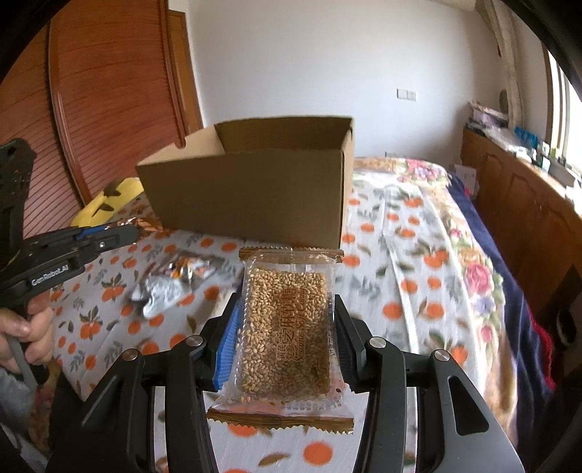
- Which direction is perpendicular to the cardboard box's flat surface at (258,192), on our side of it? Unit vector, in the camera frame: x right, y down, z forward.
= (-0.28, 0.65, -0.71)
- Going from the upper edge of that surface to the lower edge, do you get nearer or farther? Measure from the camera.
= Farther.
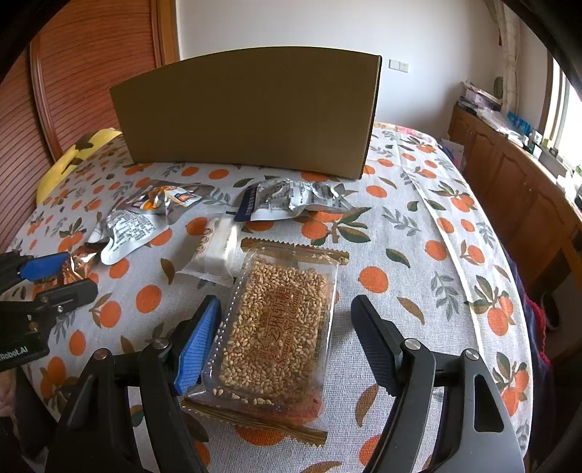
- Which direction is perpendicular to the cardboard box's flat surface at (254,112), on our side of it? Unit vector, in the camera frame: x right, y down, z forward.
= (-0.22, 0.74, -0.63)
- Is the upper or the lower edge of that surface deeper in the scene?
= Lower.
